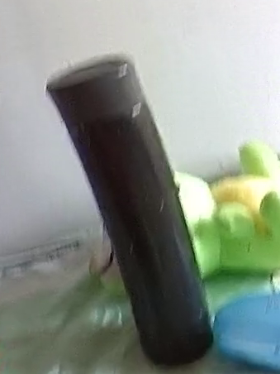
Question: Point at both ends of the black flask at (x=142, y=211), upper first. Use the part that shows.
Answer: (x=86, y=63) and (x=180, y=365)

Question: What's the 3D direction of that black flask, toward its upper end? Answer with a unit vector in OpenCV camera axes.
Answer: (-0.27, -0.90, -0.33)

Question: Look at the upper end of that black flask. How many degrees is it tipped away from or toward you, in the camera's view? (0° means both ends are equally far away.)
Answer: 23° toward

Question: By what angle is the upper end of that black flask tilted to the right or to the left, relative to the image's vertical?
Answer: 17° left

